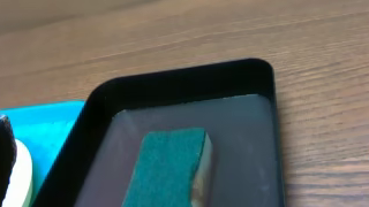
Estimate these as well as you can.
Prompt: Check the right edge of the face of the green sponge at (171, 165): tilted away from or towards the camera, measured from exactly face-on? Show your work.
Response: Normal (right, down, forward): [-0.29, -0.72, -0.63]
Result: towards the camera

